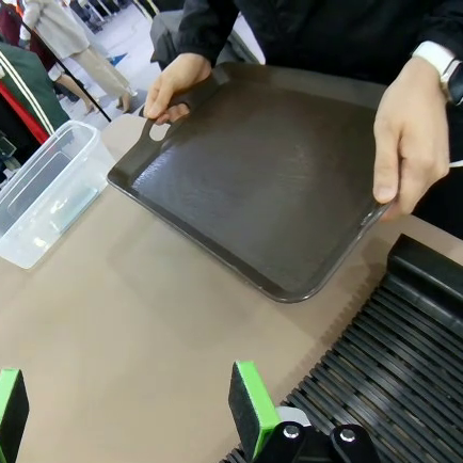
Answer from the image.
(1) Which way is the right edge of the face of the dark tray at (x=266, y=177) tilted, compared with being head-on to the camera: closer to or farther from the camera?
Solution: closer
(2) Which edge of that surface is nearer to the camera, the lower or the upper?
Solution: lower
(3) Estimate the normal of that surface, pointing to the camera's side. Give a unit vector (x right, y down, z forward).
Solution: [-0.44, -0.55, -0.71]
